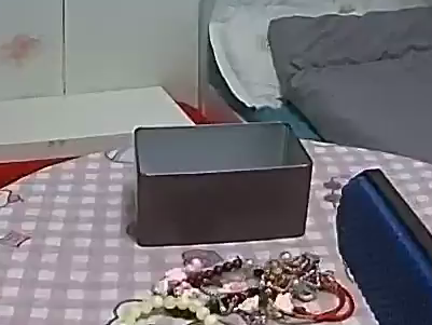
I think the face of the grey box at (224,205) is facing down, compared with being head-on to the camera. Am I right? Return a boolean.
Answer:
True
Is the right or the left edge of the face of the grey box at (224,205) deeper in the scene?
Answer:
Right
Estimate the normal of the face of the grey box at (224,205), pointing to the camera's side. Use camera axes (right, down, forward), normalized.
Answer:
[0.15, 0.43, -0.89]
